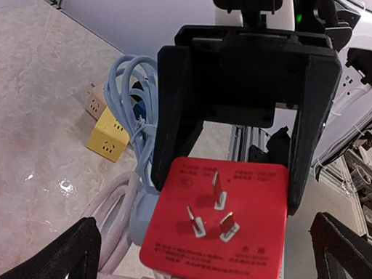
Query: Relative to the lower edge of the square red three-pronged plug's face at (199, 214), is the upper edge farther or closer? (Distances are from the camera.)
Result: farther
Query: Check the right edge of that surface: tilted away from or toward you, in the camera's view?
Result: toward
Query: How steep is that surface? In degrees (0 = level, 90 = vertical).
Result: 43 deg
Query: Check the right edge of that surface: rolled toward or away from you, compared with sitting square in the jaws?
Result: toward
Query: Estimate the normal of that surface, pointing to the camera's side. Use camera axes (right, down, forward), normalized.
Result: x=-0.22, y=-0.61, z=-0.76
